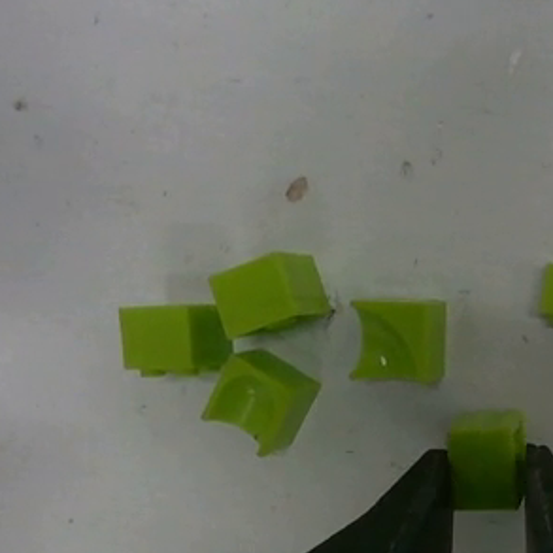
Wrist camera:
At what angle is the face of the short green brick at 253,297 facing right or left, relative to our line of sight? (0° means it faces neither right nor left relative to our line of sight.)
Left by 28 degrees.
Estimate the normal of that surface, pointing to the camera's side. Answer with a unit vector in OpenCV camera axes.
x=-0.45, y=-0.06, z=-0.89
